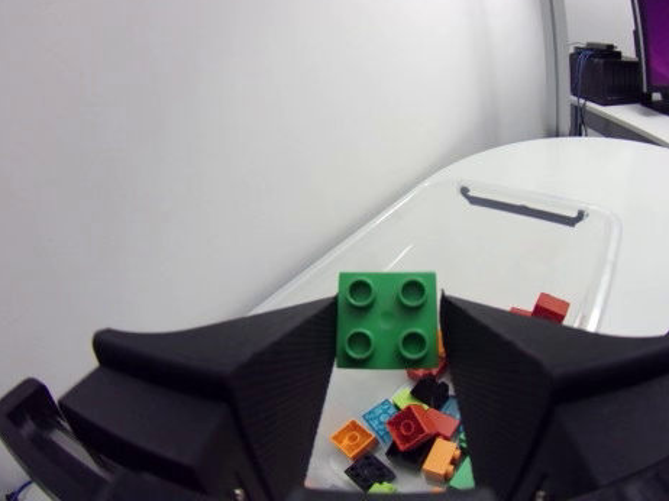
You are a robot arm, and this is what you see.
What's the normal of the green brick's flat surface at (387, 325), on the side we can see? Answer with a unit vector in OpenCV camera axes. x=-0.14, y=-0.17, z=-0.97
